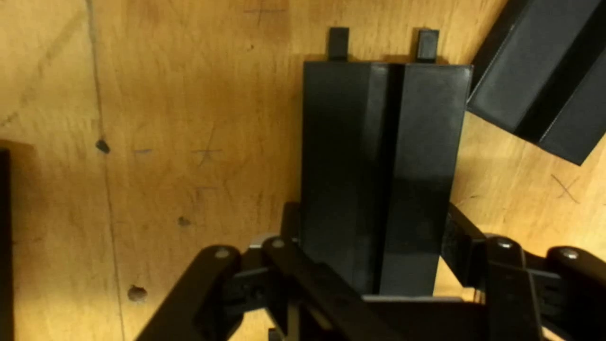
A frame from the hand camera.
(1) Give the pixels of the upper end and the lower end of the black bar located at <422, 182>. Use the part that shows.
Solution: <438, 64> and <406, 300>
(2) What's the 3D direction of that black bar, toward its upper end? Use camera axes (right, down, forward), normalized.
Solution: [0.01, -0.94, -0.34]
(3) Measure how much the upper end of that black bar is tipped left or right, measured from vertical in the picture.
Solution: Right by 8 deg.
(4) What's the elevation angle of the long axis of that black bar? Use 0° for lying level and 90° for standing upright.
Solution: 0 deg.
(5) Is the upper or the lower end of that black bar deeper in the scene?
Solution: Lower.
